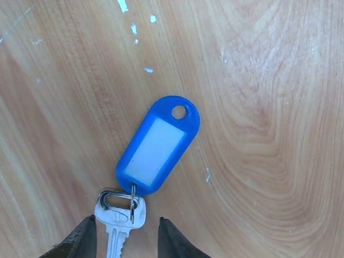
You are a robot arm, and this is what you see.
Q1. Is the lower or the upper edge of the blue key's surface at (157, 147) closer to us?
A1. upper

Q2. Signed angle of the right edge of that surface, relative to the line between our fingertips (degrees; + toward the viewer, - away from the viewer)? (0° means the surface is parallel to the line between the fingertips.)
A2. 5

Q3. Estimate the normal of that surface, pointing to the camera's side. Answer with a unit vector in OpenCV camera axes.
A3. (0.03, 0.29, -0.96)

